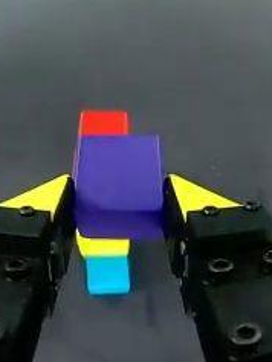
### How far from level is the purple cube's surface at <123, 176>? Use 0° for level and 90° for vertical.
3 degrees

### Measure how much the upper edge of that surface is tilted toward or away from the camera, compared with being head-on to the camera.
Away from the camera by 28 degrees

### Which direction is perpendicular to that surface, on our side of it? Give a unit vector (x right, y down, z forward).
(0.02, -0.45, -0.89)

